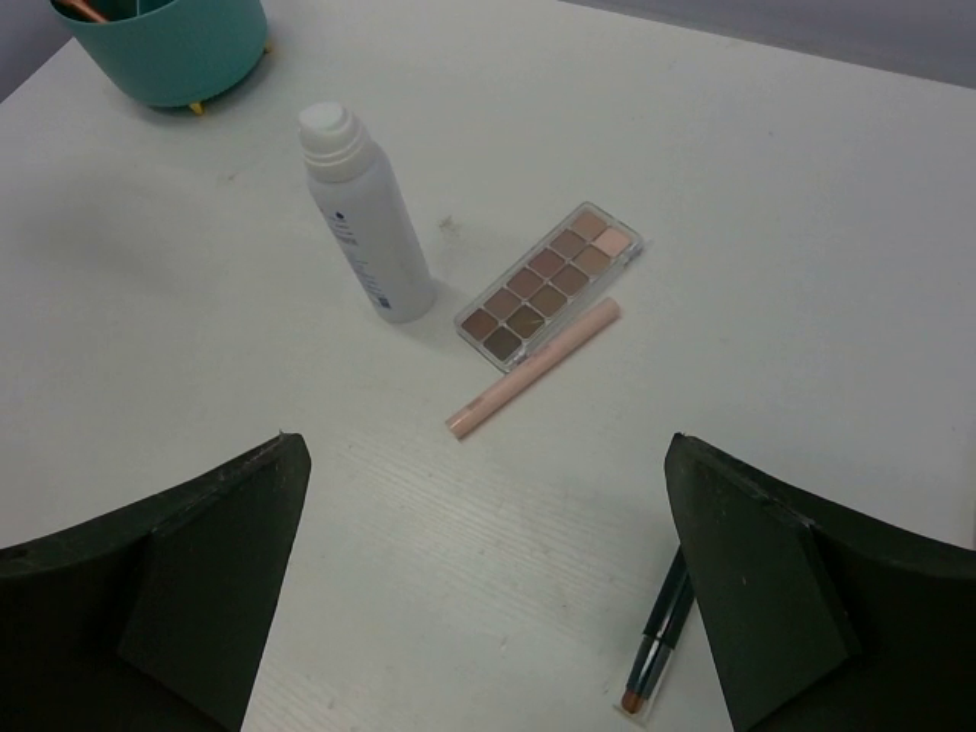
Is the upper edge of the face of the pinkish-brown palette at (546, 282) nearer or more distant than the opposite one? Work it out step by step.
Normal (right, down, forward): (-0.11, -0.44, -0.89)
Result: More distant.
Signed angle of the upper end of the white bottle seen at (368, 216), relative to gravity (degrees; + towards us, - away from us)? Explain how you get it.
Ends: upper (318, 103); lower (414, 319)
Axis, lower to upper (right, down, forward): (-0.14, -0.48, -0.86)
Up: (-0.12, -0.43, -0.89)
Result: -3
